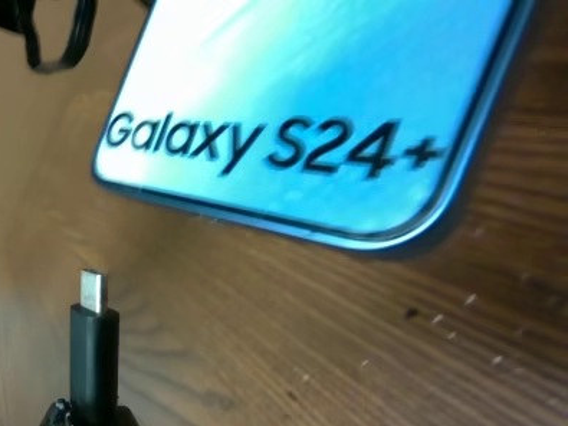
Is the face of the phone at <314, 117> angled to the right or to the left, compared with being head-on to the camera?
left
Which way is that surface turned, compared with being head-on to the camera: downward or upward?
up
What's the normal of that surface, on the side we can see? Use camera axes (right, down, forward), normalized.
[-0.44, -0.33, -0.84]
